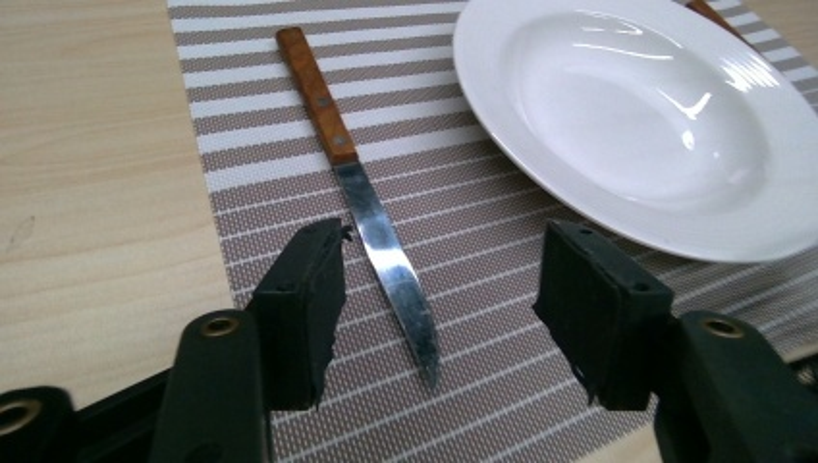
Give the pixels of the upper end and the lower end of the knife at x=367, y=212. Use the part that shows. x=284, y=28 and x=445, y=383
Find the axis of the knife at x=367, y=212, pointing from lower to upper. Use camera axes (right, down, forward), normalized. [-0.41, -0.84, 0.37]
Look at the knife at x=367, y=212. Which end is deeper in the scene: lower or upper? upper
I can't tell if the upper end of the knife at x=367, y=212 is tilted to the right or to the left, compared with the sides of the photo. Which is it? left
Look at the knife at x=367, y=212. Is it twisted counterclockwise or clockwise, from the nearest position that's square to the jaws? CCW
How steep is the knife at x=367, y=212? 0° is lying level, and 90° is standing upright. 3°
